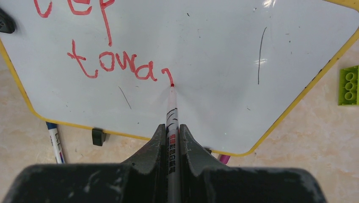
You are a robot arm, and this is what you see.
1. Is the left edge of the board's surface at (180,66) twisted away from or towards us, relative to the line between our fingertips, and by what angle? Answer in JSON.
{"direction": "away", "degrees": 4}
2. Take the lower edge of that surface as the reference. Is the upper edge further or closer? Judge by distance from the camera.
Closer
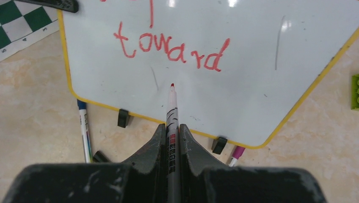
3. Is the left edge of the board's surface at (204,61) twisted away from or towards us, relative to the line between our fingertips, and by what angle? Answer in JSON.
{"direction": "away", "degrees": 9}
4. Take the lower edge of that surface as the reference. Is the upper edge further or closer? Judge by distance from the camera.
Closer
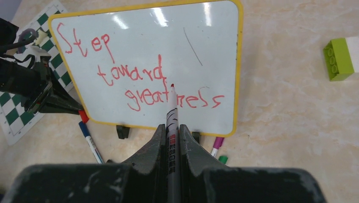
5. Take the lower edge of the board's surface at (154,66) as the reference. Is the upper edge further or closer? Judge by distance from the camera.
Closer
